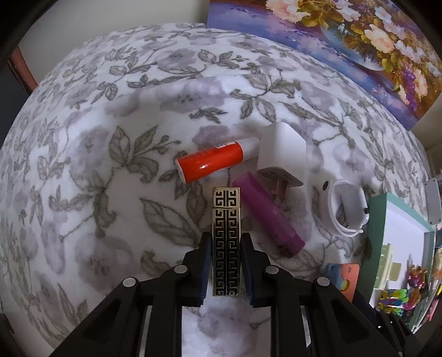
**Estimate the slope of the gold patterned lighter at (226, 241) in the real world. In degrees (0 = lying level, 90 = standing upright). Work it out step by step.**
Ends: upper (226, 187); lower (225, 296)
Axis, lower to upper (right, down, forward): [0.02, -0.96, 0.30]
Up: [0.07, -0.33, -0.94]
Result: 2°

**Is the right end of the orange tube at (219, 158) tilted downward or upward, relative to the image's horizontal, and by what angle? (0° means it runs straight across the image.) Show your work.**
Ends: right (260, 143); left (178, 174)
Result: 20° upward

